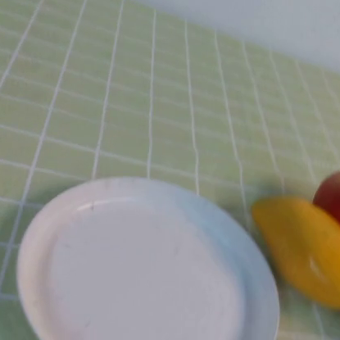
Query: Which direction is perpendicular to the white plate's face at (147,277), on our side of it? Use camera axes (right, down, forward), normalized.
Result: [0.32, -0.69, -0.65]
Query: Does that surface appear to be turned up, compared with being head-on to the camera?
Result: Yes
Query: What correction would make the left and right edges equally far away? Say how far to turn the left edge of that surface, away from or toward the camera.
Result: Turn it away from the camera by 20°
